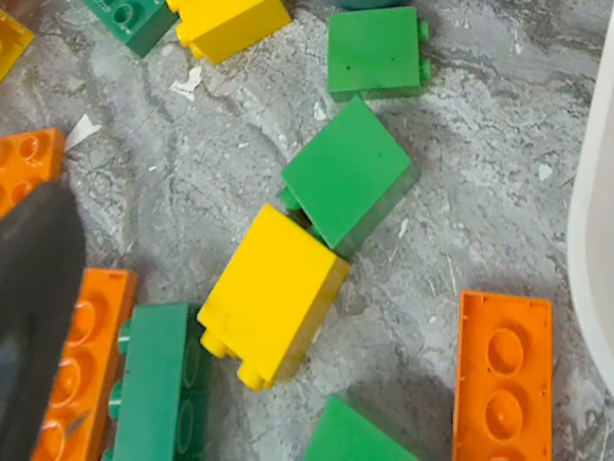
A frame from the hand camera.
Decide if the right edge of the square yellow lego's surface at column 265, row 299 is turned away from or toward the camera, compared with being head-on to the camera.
Toward.
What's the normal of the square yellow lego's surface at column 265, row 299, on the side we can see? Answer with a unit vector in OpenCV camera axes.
[-0.22, -0.12, -0.97]
